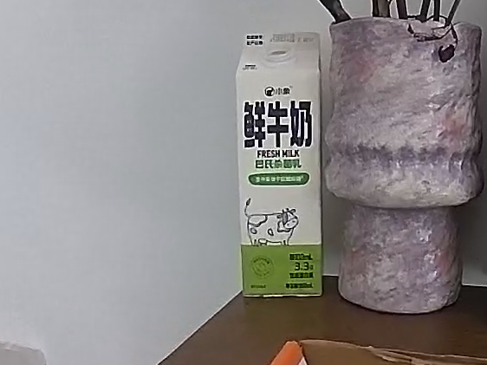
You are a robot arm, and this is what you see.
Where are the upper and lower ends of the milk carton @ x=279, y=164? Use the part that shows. x=281, y=33 and x=279, y=295
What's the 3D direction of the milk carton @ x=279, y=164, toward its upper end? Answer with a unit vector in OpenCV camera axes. x=-0.01, y=-0.99, z=-0.15
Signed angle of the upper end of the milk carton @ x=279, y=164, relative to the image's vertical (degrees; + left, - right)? 0
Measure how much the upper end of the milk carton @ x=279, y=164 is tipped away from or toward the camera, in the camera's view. Toward the camera by 7 deg
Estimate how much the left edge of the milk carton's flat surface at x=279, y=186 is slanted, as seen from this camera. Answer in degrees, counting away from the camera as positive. 6
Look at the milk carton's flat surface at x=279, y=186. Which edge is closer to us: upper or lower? The upper edge
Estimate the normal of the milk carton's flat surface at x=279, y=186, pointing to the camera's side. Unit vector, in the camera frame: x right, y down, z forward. x=-0.15, y=0.15, z=-0.98
